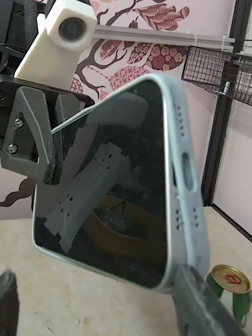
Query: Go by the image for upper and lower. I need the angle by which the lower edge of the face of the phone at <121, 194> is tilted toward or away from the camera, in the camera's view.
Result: Toward by 1°
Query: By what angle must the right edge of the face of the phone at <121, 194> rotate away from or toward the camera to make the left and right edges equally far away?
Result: Turn it away from the camera by 58°
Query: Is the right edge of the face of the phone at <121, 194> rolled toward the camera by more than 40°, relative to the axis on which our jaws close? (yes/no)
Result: Yes
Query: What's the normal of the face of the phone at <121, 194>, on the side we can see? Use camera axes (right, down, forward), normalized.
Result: (-0.84, -0.05, -0.53)
